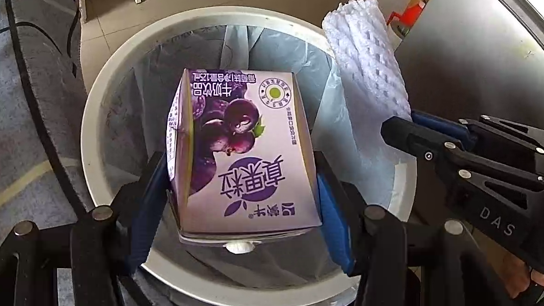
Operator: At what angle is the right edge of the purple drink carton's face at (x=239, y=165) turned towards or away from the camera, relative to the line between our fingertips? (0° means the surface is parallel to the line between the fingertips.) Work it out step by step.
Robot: Normal (right, down, forward): (0.21, -0.36, -0.91)
Line between the fingertips: (0.99, -0.01, 0.13)
Result: away by 5°
